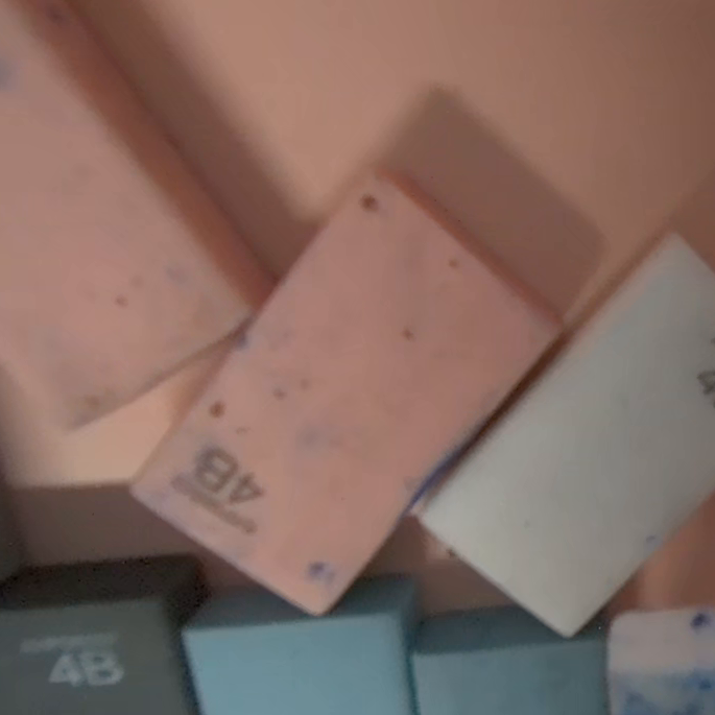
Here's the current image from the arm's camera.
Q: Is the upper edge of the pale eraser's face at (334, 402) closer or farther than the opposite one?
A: Closer.
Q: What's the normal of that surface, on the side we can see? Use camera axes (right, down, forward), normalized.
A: (-0.28, 0.23, -0.93)
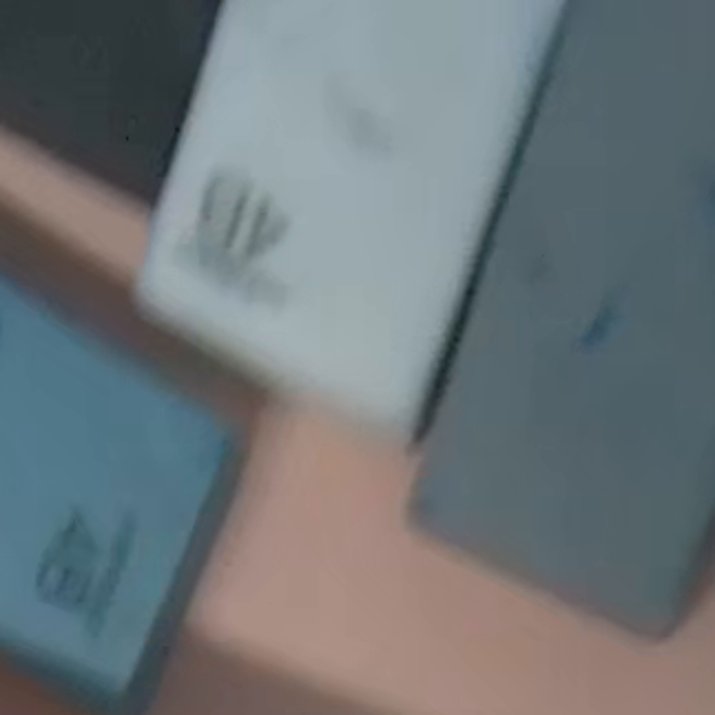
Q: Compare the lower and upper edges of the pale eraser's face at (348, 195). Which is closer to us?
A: Lower.
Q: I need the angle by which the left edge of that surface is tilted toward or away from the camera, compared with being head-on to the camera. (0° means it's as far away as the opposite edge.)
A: Away by 1°.
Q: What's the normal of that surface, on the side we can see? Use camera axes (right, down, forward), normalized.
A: (-0.02, -0.26, -0.97)
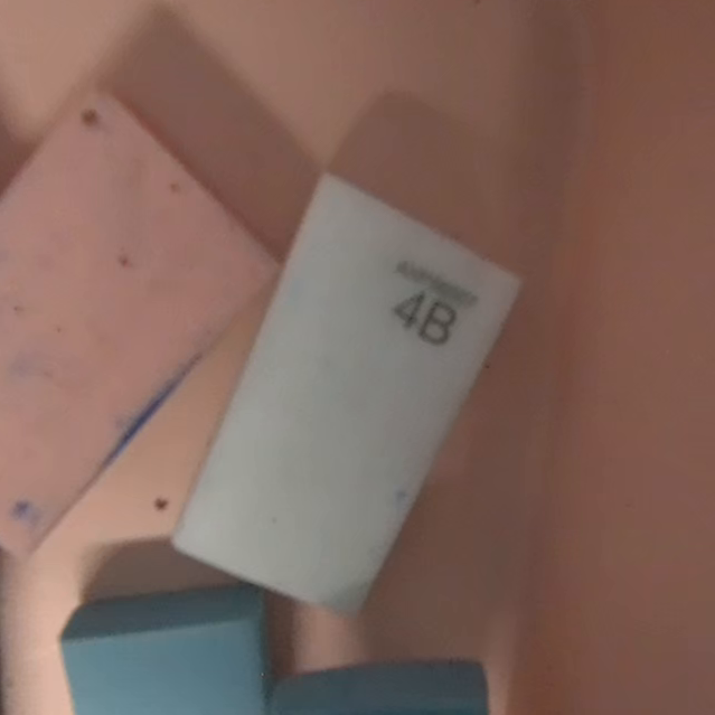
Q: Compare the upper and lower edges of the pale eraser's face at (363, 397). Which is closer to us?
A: Upper.
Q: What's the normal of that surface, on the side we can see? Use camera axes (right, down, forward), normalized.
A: (0.07, 0.28, -0.96)
